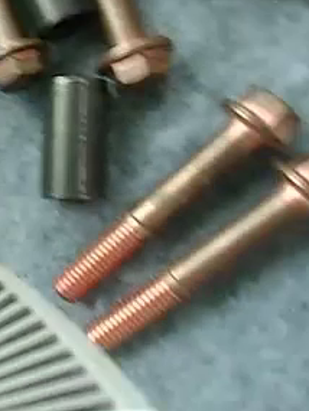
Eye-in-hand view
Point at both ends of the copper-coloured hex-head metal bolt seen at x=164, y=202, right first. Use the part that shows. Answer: x=280, y=100 and x=59, y=295
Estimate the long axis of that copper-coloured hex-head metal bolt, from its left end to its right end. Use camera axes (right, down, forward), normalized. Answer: (0.72, -0.69, -0.07)
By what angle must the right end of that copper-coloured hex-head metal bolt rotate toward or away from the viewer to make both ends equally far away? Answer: Turn it away from the viewer by 3 deg
